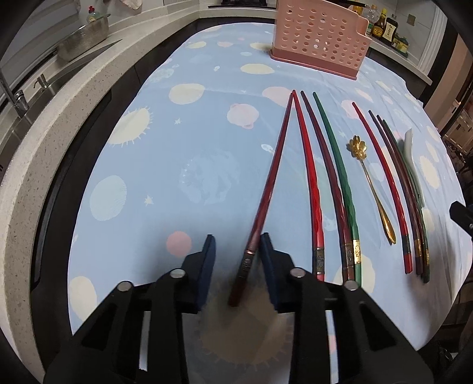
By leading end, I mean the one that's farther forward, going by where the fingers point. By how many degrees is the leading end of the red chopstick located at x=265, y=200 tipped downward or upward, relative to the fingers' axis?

up by 48 deg

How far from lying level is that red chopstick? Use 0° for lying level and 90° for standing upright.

1 deg

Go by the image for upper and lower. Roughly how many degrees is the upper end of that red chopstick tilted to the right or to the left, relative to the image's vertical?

right by 16 deg

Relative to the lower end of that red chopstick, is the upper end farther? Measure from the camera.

yes

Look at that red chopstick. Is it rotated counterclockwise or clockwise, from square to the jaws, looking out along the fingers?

CW

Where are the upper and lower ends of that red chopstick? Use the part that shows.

x=292, y=92 and x=231, y=306

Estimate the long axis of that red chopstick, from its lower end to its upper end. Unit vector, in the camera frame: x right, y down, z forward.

(0.31, -0.85, 0.42)

